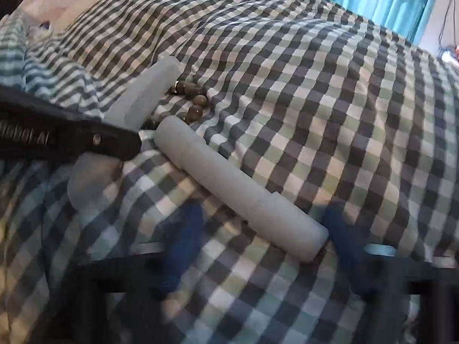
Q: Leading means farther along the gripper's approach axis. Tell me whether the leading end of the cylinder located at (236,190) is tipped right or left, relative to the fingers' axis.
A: Left
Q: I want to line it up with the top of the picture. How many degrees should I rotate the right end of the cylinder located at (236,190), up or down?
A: Turn it 38° up
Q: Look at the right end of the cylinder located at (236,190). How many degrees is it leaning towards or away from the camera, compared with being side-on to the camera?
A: 21° towards
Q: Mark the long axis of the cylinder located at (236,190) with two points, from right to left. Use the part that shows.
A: (319,250) and (159,124)
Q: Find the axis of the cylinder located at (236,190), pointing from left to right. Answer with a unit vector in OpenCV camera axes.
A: x=0.73, y=0.57, z=-0.37
